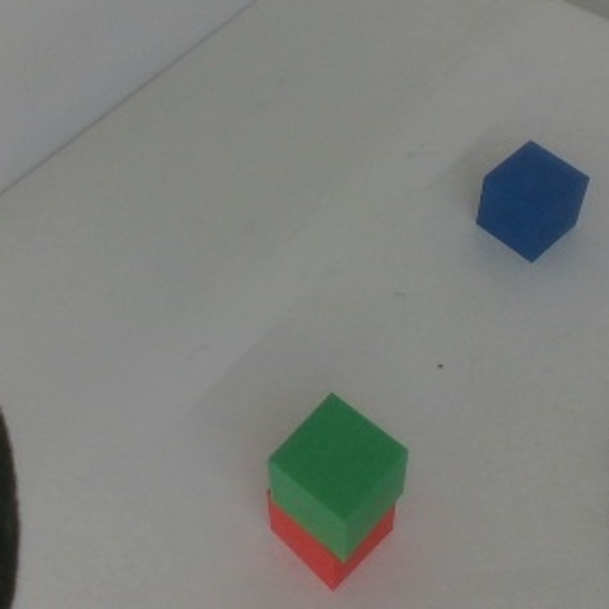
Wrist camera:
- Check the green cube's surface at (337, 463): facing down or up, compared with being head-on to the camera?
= up
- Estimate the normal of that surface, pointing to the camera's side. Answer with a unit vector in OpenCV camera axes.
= [-0.07, -0.53, -0.85]
